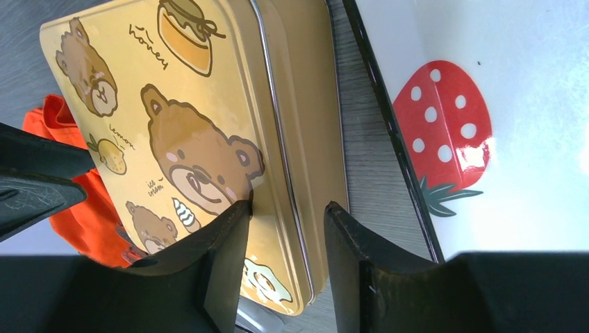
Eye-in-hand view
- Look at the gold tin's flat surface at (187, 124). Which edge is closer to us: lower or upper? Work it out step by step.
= Normal (right, down, forward): [-0.52, 0.46, -0.72]
Result: Upper
